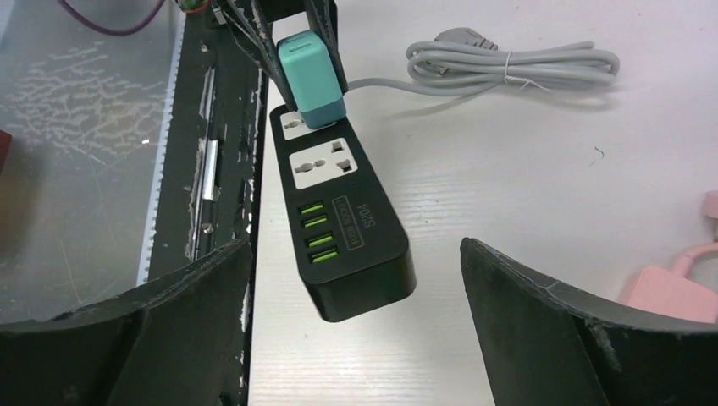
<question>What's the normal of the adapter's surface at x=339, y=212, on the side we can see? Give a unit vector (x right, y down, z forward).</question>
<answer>x=-0.20, y=-0.68, z=-0.70</answer>
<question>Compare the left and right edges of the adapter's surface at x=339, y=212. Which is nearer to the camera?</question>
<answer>right</answer>
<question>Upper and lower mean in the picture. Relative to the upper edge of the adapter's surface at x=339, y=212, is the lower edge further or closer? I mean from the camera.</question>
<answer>closer</answer>
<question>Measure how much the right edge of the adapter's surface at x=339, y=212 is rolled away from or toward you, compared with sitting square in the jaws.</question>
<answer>12 degrees toward</answer>
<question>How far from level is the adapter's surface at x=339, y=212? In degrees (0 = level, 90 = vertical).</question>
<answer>26 degrees</answer>
